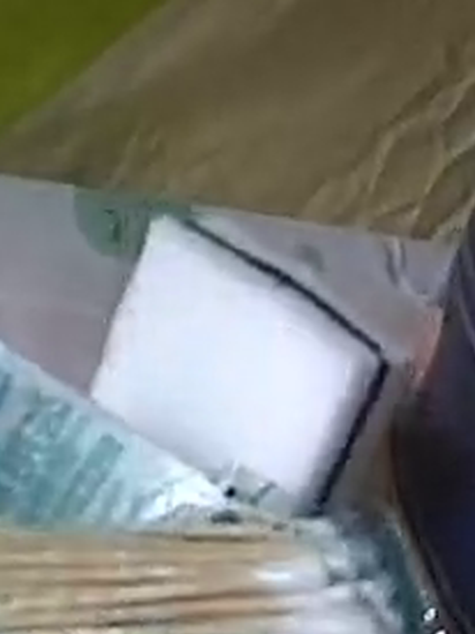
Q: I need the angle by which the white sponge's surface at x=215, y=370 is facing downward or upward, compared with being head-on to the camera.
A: Down by 3°.
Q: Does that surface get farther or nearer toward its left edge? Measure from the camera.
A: Farther.
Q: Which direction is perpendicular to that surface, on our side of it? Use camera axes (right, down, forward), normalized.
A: (-0.50, 0.02, -0.86)
